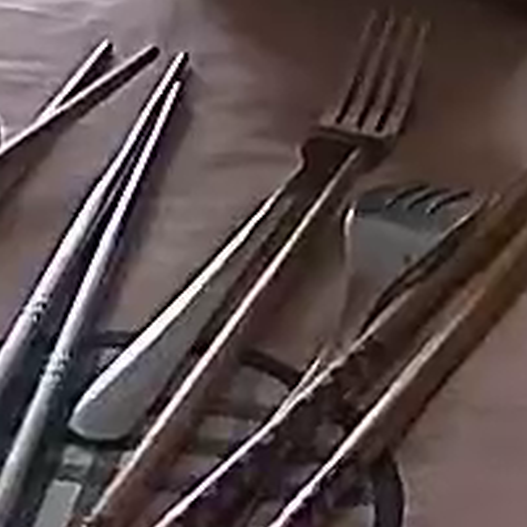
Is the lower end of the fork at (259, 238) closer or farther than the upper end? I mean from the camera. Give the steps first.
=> Ends: lower (79, 440); upper (435, 31)
Axis, upper to lower (right, down, forward): [-0.45, 0.55, -0.70]
Result: closer
